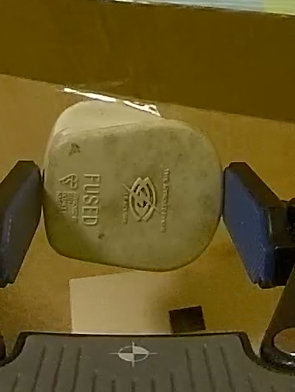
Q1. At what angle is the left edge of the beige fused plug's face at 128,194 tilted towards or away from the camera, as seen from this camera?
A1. 7° towards the camera

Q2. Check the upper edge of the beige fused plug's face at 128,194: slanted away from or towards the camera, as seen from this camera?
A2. Towards the camera

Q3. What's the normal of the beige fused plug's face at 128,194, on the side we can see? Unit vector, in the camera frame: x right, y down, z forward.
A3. x=0.15, y=0.19, z=-0.97

